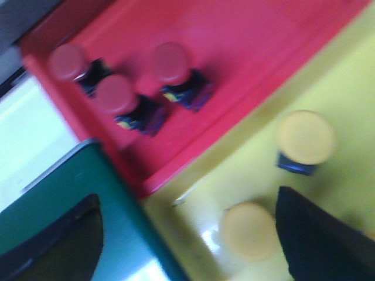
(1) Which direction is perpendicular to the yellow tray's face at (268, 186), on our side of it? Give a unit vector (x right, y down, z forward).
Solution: (-0.20, -0.23, -0.95)
